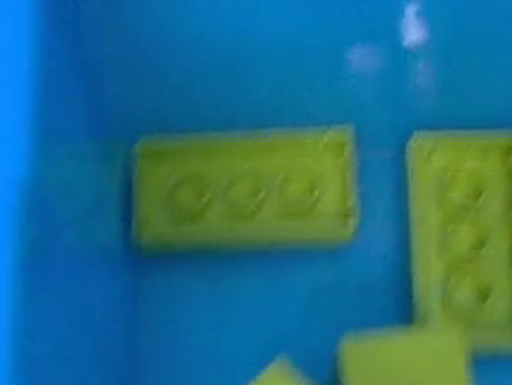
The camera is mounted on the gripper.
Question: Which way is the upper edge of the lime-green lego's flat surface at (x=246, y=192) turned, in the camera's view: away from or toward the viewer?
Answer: away

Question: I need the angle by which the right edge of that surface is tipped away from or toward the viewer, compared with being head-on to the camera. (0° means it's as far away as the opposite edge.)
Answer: 0 degrees

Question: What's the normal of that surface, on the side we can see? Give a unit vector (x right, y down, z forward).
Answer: (0.00, -0.29, -0.96)

